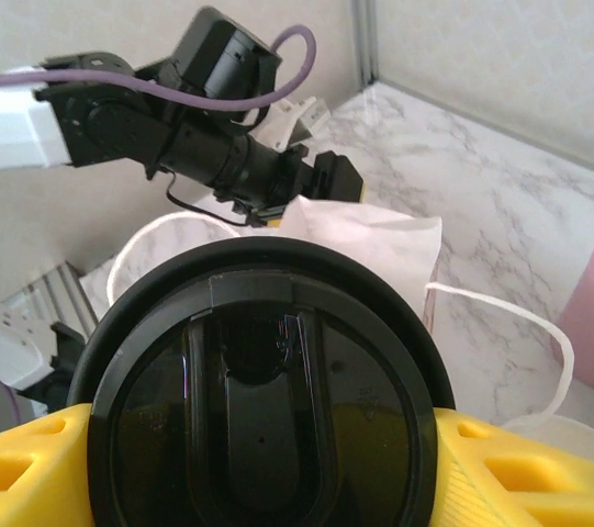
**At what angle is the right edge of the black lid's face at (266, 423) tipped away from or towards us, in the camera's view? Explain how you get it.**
Normal (right, down, forward): (0.12, -0.25, -0.96)
Result: Away from us by 3 degrees.

